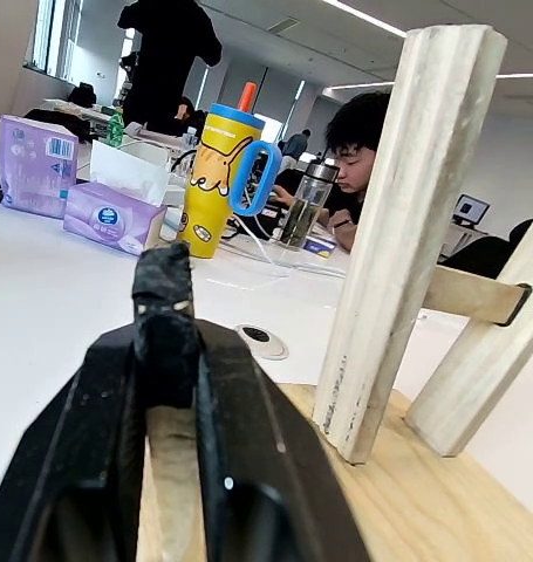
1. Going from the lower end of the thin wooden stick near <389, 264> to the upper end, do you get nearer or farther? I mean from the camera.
nearer
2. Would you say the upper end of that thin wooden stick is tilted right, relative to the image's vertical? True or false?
true
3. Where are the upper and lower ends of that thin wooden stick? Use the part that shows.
<459, 25> and <329, 452>
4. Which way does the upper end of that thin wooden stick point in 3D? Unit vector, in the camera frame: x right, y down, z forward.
[0.16, -0.95, -0.27]
